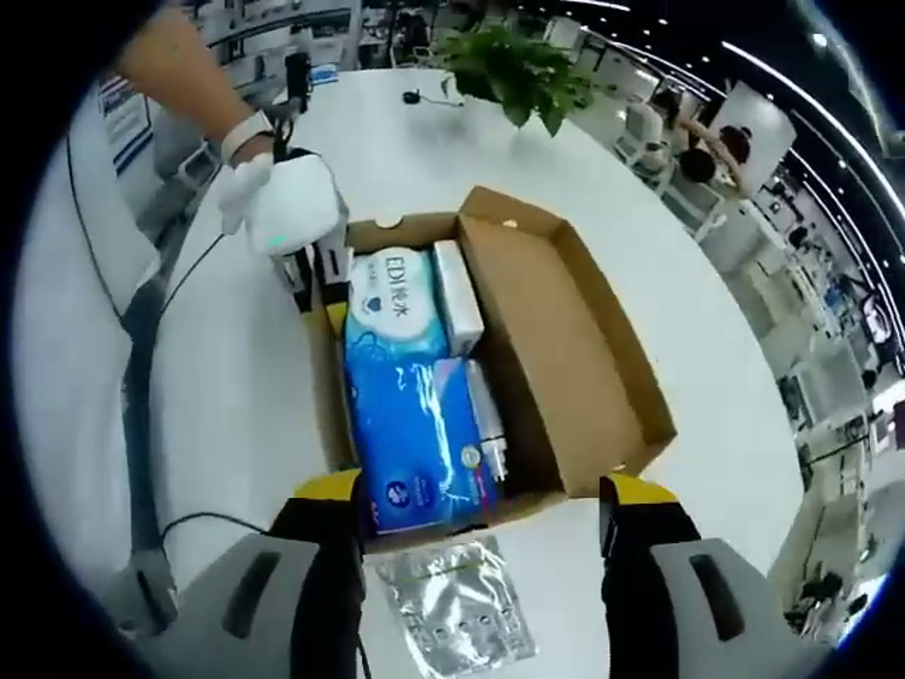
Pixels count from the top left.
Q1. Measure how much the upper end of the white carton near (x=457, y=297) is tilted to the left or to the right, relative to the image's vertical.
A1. left by 13 degrees

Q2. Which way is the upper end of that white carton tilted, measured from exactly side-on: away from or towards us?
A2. away

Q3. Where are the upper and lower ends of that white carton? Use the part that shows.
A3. (x=443, y=240) and (x=470, y=354)

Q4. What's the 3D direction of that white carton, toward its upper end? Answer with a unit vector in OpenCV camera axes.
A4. (-0.19, -0.88, 0.43)

